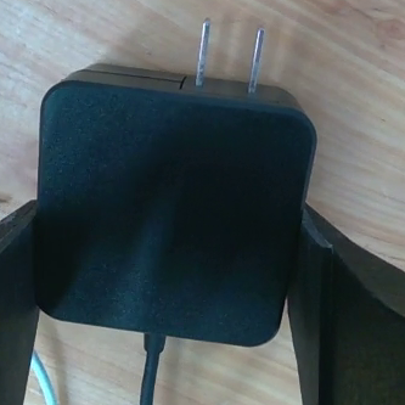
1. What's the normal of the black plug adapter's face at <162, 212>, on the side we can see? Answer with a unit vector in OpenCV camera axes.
(0.01, 0.35, -0.94)
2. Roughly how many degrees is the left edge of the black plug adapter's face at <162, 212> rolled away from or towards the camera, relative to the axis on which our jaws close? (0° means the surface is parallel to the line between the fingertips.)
Away from the camera by 1 degree.
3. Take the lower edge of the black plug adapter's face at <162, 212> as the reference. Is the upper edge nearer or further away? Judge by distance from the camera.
Nearer.
